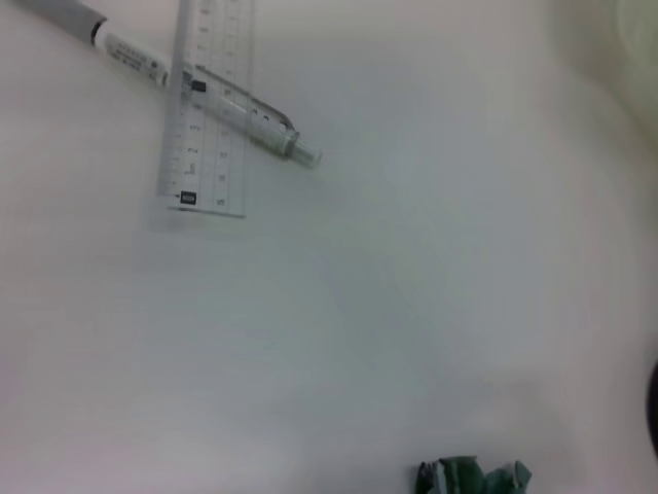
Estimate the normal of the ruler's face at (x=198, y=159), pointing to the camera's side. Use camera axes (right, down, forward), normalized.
(0.26, -0.53, -0.81)
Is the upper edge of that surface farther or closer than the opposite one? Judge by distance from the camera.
farther
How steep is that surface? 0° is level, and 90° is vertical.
9°
